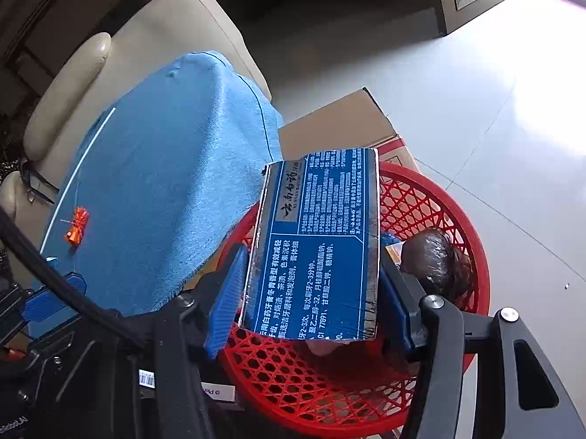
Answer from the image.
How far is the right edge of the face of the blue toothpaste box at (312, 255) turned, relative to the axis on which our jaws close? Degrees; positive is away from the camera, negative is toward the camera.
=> -11
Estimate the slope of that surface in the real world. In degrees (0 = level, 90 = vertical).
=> 15°
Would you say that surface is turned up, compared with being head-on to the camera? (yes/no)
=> yes
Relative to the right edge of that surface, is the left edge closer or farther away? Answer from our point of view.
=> farther away
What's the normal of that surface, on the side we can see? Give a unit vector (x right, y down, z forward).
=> (-0.23, -0.35, -0.91)
